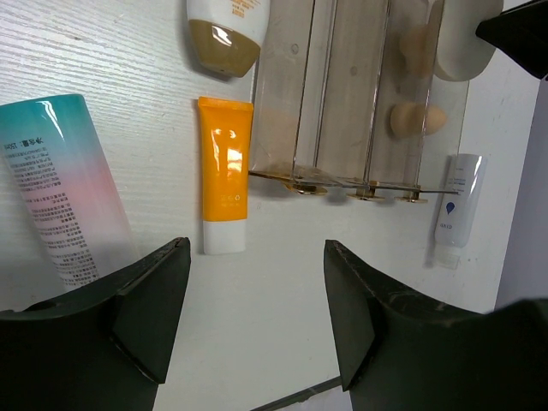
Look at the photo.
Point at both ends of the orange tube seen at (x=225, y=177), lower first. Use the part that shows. (x=224, y=254) and (x=227, y=98)
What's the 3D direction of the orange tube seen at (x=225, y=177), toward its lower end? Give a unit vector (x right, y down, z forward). (-0.03, 1.00, 0.06)
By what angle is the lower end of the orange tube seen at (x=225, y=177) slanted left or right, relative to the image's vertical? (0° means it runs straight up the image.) left by 1 degree
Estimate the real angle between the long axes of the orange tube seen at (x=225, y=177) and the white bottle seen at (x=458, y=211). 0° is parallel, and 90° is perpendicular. 12 degrees
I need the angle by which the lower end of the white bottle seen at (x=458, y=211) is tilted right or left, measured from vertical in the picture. left by 15 degrees
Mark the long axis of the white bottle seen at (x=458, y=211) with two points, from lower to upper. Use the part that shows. (x=443, y=266) and (x=473, y=154)
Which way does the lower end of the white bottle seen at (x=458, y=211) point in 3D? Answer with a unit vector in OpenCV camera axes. (-0.23, 0.97, 0.04)
